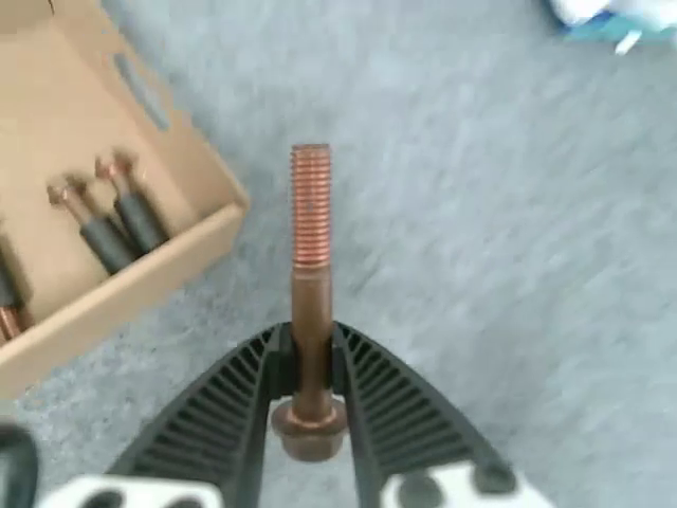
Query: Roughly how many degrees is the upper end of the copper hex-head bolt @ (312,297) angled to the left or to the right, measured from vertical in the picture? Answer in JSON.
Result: {"direction": "none", "degrees": 0}
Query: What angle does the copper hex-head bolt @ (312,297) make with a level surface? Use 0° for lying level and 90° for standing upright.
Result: 17 degrees
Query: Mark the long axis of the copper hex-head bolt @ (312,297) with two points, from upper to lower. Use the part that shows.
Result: (312,144) and (312,460)
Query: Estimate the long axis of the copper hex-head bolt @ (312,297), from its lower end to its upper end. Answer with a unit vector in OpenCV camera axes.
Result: x=0.00, y=-1.00, z=-0.03
